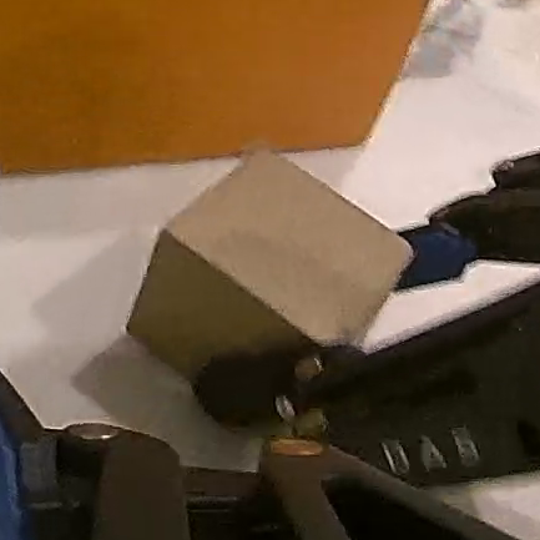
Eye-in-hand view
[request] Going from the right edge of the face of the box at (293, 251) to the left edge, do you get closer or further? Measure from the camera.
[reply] Closer.
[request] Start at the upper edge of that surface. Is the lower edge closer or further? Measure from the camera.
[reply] Closer.
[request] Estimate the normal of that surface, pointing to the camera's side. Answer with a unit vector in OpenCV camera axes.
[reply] x=0.33, y=-0.68, z=-0.65
